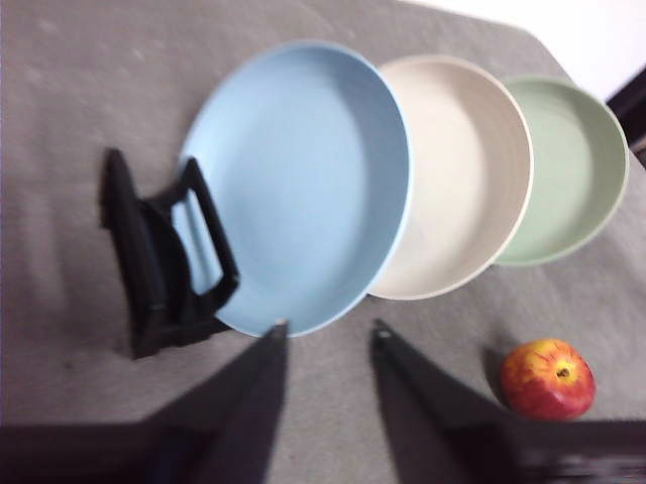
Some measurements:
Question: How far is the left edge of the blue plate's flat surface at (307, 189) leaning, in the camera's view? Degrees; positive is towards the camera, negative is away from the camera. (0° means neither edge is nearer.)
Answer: -33

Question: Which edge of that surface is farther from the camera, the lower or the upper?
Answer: the upper edge

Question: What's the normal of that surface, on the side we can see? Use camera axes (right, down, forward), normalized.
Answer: x=-0.51, y=-0.10, z=-0.85

